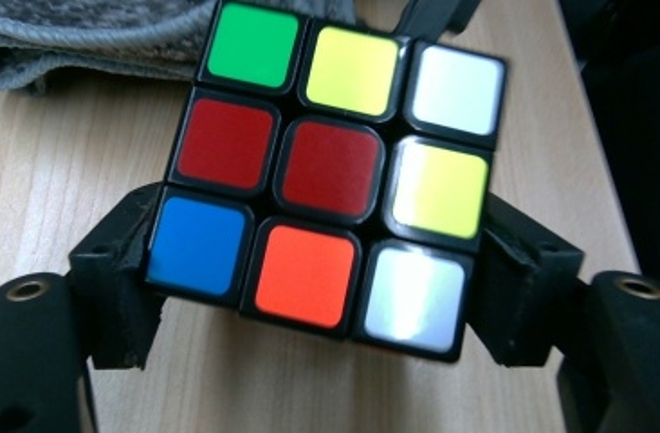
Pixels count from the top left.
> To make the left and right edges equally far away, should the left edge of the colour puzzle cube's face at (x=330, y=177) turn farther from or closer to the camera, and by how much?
turn it farther from the camera by 6°
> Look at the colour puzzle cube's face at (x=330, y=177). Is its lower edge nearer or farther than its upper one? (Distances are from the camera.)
nearer
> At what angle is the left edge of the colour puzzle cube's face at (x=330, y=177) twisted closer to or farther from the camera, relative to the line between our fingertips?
farther from the camera by 2°
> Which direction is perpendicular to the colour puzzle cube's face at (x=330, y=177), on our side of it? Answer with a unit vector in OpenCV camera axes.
x=0.10, y=-0.13, z=-0.99
